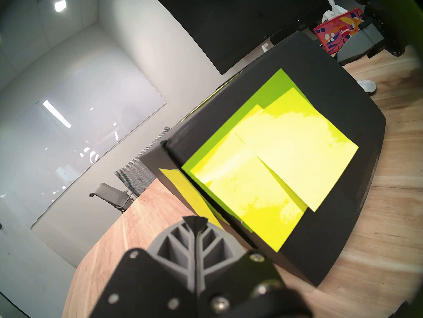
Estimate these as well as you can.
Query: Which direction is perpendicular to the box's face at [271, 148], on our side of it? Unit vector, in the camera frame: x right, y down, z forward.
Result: [0.20, -0.26, -0.95]
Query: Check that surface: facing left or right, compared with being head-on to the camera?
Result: Right
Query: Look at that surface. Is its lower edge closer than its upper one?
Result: Yes
